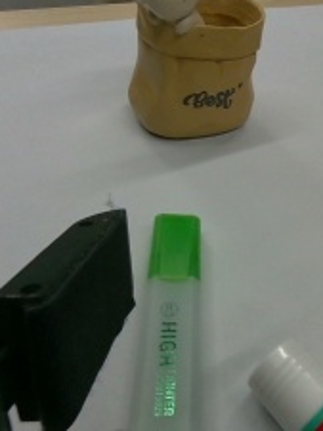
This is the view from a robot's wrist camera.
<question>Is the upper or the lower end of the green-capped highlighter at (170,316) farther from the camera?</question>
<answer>the upper end</answer>
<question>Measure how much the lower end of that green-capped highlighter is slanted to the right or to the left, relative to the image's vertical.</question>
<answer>to the left by 5 degrees</answer>
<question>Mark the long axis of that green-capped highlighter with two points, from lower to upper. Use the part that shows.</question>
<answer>(161,430) and (178,215)</answer>
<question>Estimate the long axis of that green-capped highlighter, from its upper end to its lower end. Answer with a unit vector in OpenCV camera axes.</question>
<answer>x=-0.09, y=0.74, z=-0.67</answer>
